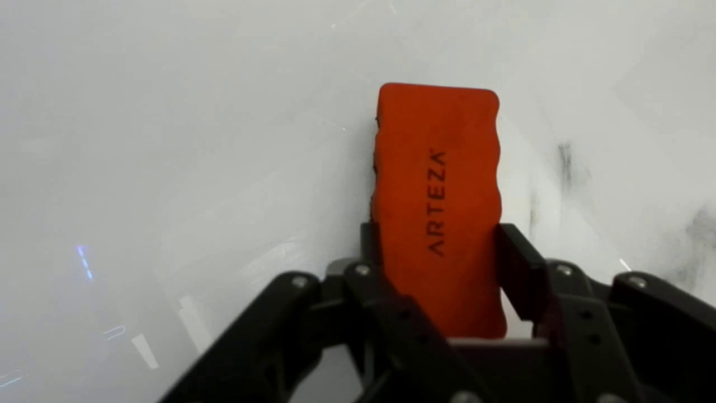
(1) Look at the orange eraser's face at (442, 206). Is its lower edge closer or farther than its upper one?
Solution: Closer.
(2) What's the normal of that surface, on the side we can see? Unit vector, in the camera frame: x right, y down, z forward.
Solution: (0.06, -0.23, -0.97)
